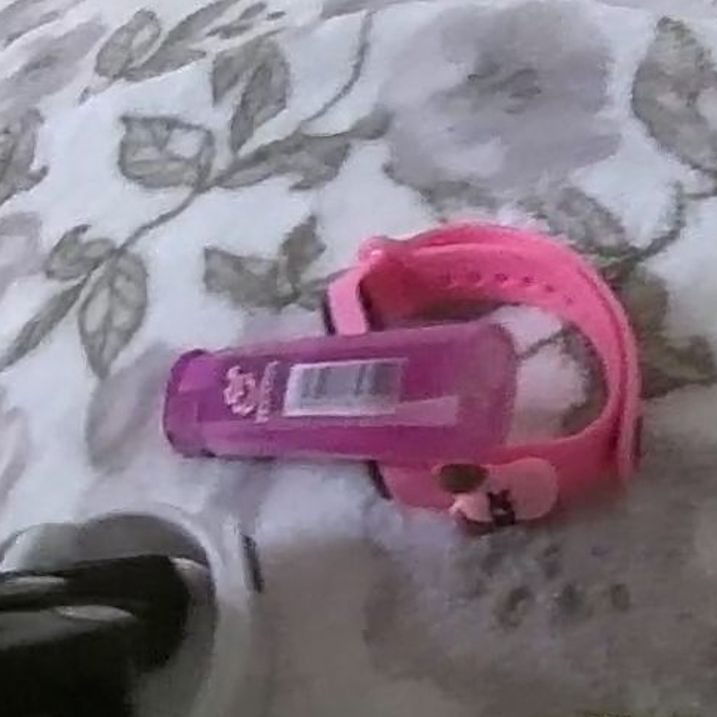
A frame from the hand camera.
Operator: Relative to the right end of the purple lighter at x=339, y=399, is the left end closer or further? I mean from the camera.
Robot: further
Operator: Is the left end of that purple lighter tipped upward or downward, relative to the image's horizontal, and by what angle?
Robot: down by 2°
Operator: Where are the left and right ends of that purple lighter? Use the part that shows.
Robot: x=163, y=409 and x=516, y=396
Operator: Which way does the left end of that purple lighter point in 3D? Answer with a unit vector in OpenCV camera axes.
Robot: [-0.69, 0.04, 0.72]
